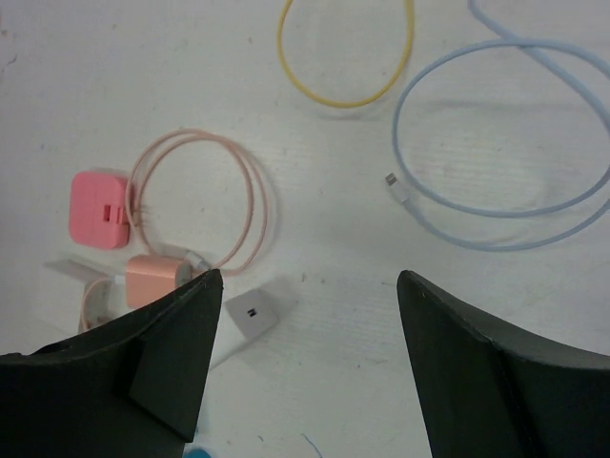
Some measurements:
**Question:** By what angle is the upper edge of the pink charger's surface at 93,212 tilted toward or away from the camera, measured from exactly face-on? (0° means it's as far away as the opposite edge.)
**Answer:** toward the camera by 2 degrees

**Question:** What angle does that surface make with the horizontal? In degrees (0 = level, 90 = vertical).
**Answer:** 2 degrees

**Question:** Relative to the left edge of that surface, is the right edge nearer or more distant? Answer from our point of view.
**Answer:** nearer

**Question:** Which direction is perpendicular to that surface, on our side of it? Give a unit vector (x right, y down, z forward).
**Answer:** [-0.28, 0.06, -0.96]

